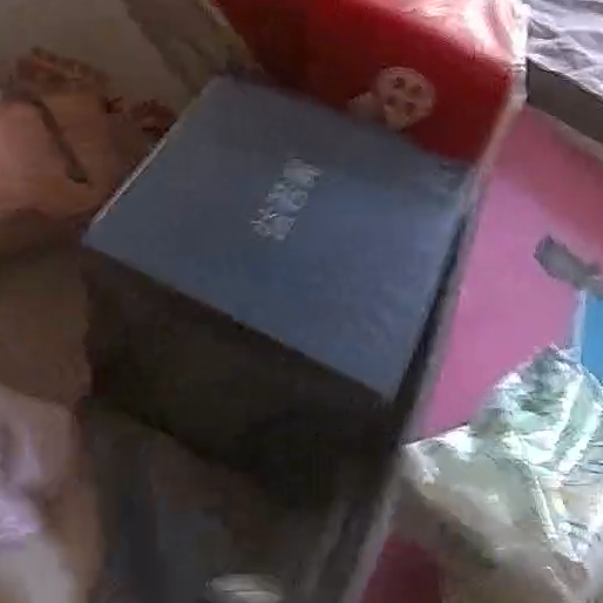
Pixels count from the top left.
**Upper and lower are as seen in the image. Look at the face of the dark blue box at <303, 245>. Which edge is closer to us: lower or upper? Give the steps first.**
Normal (right, down, forward): x=0.22, y=-0.55, z=-0.81
Result: The lower edge.

